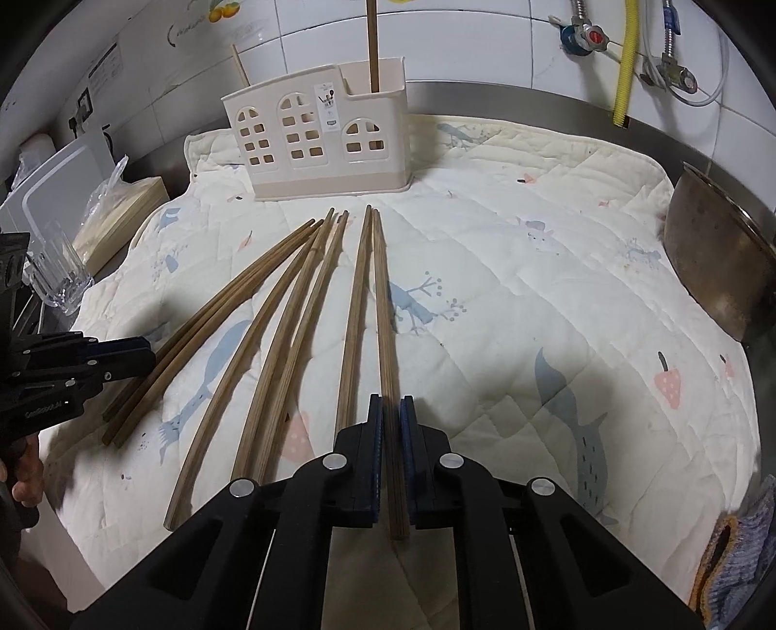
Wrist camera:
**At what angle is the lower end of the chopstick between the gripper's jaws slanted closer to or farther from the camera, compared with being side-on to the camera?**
45° closer to the camera

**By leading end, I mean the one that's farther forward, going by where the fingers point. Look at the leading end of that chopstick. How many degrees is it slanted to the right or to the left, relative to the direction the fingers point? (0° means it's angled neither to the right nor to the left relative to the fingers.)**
4° to the left

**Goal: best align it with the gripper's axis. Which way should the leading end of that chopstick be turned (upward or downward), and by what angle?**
turn it 35° downward

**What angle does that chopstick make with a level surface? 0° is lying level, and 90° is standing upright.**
0°

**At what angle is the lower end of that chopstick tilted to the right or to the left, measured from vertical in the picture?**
4° to the right

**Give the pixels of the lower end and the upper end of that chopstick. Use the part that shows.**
(400,539) and (377,208)

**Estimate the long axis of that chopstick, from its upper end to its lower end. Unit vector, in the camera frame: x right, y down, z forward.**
[0.06, 0.73, -0.68]

